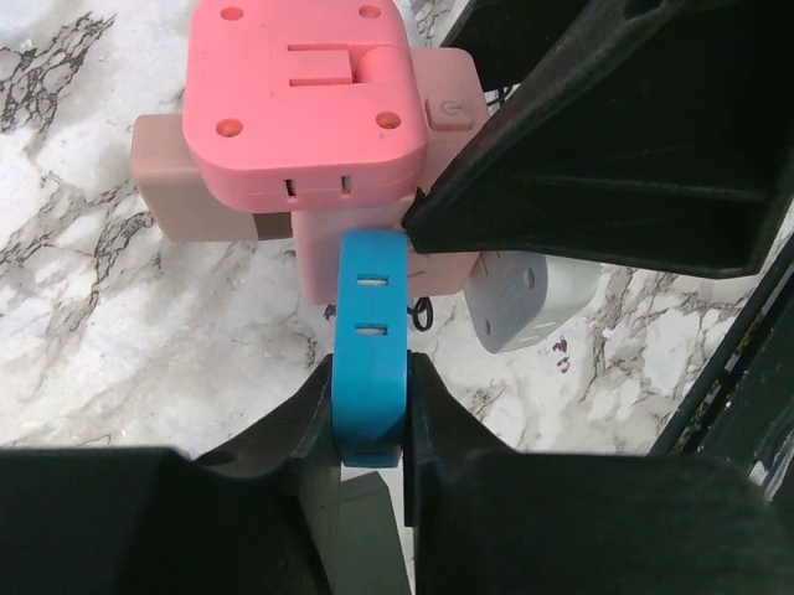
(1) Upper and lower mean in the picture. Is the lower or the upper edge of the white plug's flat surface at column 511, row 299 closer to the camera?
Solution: Upper
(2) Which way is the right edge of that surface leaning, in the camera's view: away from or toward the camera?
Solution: Toward
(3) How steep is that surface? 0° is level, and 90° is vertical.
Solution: 88 deg
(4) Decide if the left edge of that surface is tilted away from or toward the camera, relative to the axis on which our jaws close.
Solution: Away
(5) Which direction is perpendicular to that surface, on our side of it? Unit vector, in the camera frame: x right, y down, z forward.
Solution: x=-0.93, y=0.22, z=-0.29
